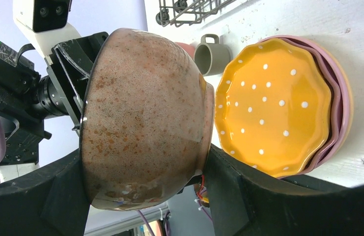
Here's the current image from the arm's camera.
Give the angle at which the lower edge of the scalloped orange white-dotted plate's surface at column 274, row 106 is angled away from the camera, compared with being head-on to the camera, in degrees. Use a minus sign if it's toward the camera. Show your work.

Normal (right, down, forward): (-0.89, 0.03, -0.45)
Result: 0

